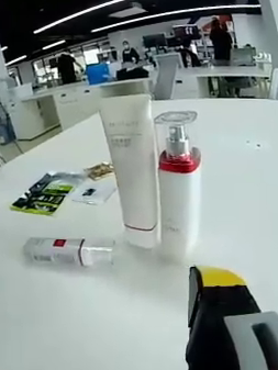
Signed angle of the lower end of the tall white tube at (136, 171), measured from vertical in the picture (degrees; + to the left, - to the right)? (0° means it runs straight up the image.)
-7
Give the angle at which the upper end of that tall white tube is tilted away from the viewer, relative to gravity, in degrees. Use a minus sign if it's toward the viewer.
3
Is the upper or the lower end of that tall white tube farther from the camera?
lower
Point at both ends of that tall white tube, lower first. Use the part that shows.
(143, 248) and (123, 95)
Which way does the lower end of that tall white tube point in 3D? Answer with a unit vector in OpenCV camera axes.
x=0.10, y=0.89, z=0.45
